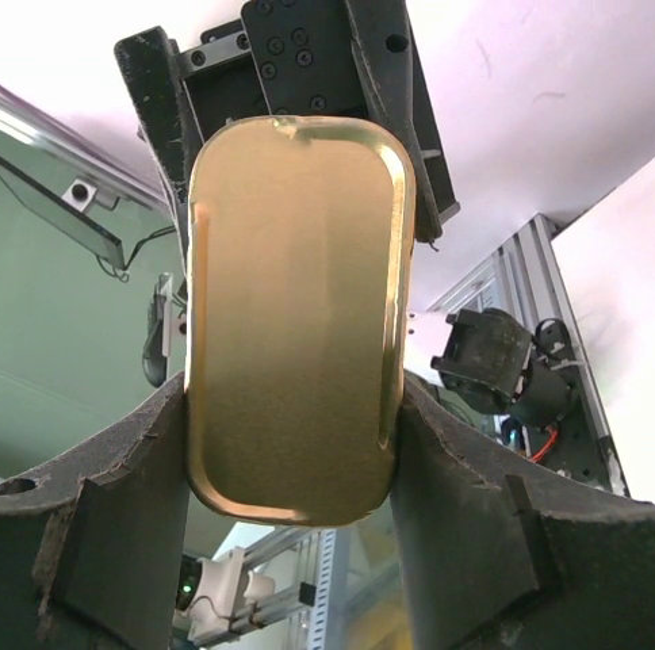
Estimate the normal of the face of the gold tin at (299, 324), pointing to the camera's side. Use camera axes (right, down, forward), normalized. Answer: (0.01, 0.15, -0.99)
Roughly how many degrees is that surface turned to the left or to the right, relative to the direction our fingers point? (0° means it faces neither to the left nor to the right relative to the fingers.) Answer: 4° left
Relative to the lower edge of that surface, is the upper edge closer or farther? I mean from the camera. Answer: closer
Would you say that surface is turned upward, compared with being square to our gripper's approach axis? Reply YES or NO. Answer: YES
